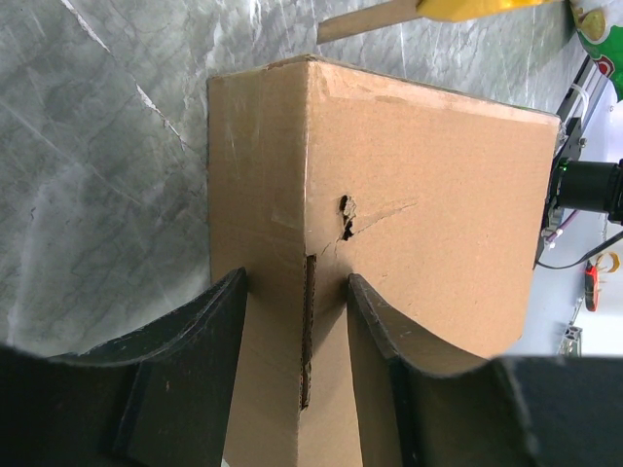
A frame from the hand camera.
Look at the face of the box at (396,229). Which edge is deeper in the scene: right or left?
The right edge.

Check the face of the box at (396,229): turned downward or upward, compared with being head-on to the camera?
Downward.

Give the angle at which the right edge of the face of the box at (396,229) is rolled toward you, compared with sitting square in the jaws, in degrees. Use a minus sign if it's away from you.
-43

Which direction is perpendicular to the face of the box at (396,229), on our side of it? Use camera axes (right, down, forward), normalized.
x=0.68, y=0.19, z=-0.71

